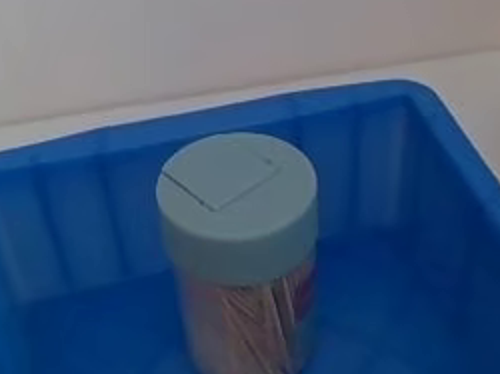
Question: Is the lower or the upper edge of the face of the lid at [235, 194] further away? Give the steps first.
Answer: Normal (right, down, forward): (0.01, -0.73, -0.69)
Result: upper

